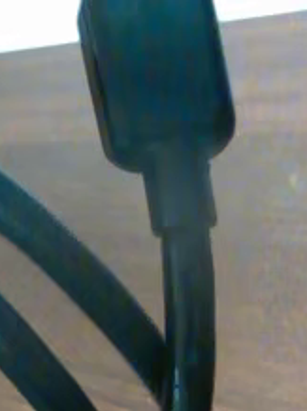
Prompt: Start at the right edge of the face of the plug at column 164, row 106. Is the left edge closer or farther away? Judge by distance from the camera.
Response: closer

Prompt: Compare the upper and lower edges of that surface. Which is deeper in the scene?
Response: upper

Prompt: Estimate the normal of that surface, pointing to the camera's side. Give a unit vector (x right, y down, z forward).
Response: (0.16, -0.07, -0.98)

